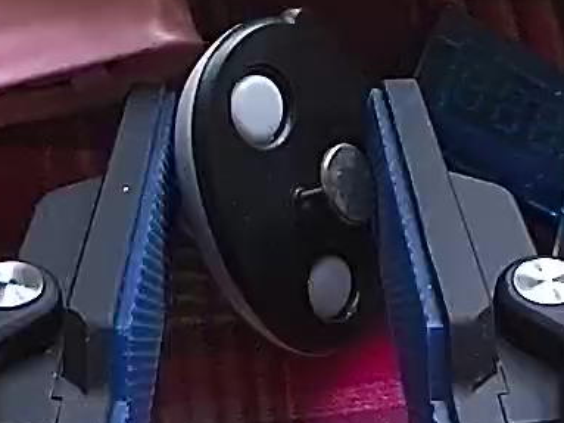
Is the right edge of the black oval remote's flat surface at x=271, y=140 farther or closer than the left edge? farther
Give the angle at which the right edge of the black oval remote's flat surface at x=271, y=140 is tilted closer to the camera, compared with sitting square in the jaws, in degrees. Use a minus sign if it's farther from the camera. -38
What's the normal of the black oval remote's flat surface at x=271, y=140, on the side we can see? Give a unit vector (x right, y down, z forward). [0.64, -0.06, -0.77]
